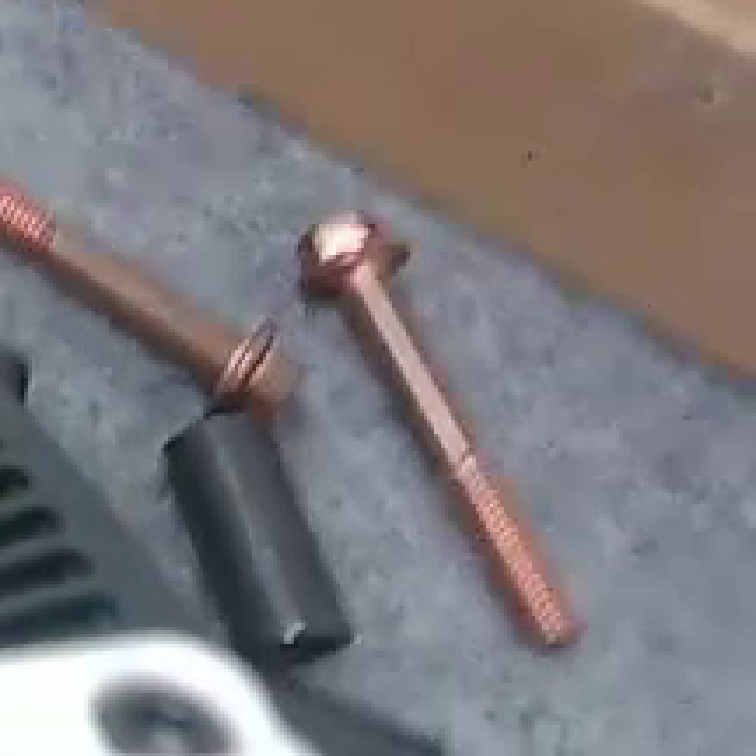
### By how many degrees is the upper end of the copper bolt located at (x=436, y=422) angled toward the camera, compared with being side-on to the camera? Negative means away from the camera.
-10

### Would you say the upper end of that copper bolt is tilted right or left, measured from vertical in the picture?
Left

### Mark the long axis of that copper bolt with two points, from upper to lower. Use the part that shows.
(x=322, y=222) and (x=562, y=644)

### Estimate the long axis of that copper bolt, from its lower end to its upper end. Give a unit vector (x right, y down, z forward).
[-0.43, -0.88, 0.21]

